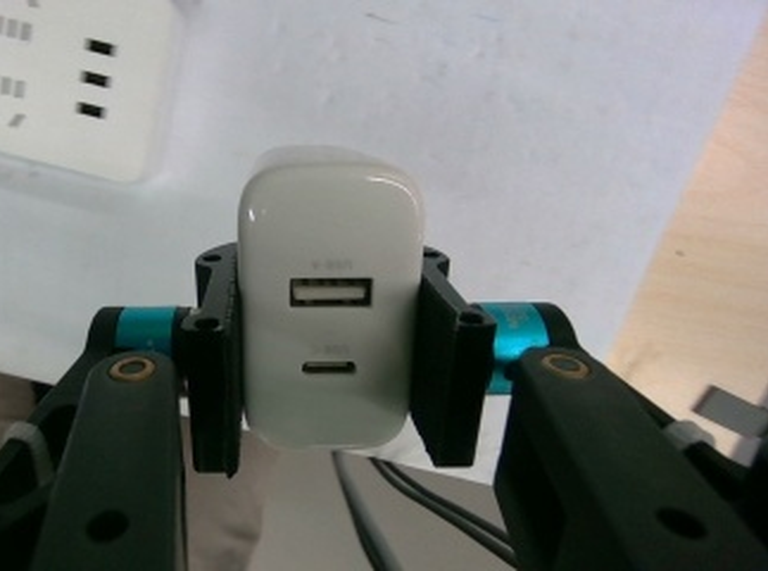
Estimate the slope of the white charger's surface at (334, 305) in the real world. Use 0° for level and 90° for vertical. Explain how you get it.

Normal (right, down, forward): (0.22, 0.27, -0.94)
Up: (0.20, 0.25, -0.95)
Result: 2°.

